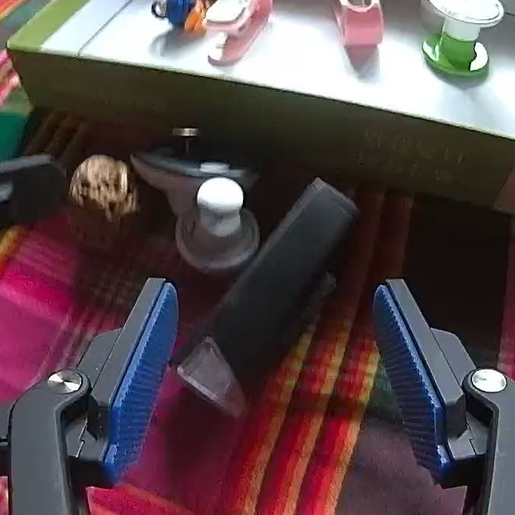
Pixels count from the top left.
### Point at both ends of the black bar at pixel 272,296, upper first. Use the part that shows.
340,191 and 202,398

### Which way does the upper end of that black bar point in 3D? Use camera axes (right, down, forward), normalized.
(0.55, -0.80, 0.22)

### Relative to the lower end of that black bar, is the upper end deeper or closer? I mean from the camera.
Deeper.

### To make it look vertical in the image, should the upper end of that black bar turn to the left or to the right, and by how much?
Turn it 34° left.

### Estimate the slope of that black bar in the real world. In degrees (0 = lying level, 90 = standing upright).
9°.

